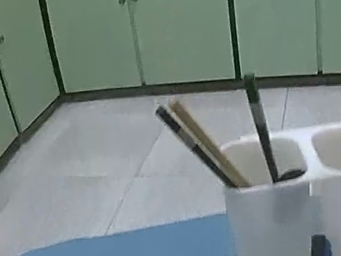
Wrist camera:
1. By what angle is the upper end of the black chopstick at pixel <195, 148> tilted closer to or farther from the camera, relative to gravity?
Closer to the camera by 21 degrees.
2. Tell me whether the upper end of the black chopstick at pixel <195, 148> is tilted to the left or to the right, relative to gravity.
To the left.
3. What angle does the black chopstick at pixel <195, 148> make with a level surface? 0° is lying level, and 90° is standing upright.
60 degrees.
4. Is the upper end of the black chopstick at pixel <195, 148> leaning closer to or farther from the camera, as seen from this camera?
Closer to the camera.
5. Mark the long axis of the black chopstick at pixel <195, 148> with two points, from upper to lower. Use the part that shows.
<157, 107> and <235, 189>
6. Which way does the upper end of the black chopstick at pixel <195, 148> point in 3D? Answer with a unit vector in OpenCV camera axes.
(-0.53, -0.54, -0.65)
